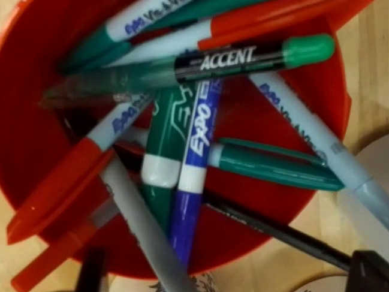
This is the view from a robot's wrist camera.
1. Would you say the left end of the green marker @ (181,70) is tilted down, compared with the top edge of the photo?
yes
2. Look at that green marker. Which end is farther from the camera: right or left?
left
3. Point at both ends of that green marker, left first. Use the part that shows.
(40,94) and (334,44)
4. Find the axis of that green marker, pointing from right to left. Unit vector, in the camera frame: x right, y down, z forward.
[-0.87, 0.04, 0.48]
